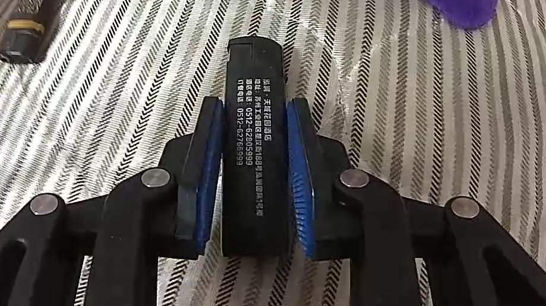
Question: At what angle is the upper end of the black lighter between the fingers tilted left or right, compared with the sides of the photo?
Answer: 1° left.

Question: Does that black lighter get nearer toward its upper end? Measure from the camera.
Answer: Nope.

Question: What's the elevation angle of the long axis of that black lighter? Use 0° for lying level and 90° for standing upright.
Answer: 1°.

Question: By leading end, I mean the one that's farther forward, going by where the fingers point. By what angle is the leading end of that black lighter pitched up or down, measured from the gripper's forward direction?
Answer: 37° up.

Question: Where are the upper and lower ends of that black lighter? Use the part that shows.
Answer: (x=252, y=35) and (x=256, y=259)

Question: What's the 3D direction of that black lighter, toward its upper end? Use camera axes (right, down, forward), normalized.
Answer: (-0.04, -0.96, 0.28)

